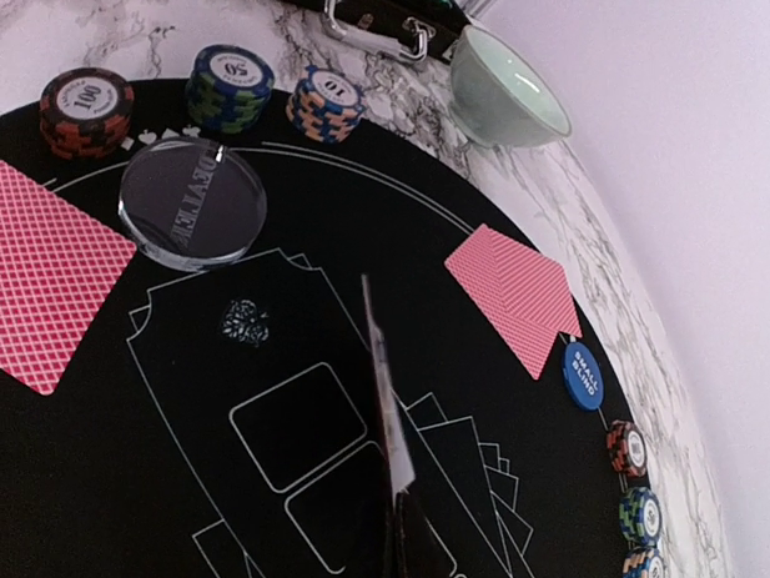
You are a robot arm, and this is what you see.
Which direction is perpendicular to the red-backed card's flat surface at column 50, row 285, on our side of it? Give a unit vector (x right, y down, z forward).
x=0.56, y=-0.43, z=-0.70

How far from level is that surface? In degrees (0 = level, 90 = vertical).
0 degrees.

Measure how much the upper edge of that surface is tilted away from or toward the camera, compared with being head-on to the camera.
Away from the camera by 26 degrees.

